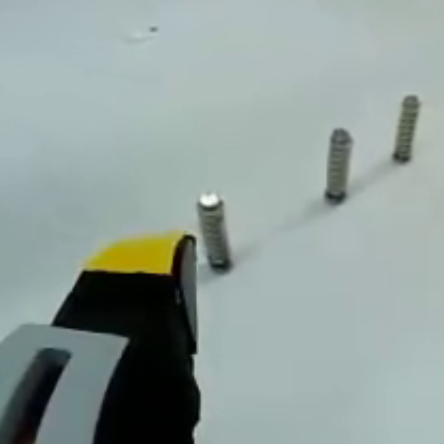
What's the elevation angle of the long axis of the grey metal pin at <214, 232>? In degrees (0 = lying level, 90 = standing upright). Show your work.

Ends: upper <207, 194>; lower <222, 269>
Axis, lower to upper (right, down, forward): (-0.10, -0.69, -0.72)
Up: (-0.11, -0.69, -0.72)
Result: 89°

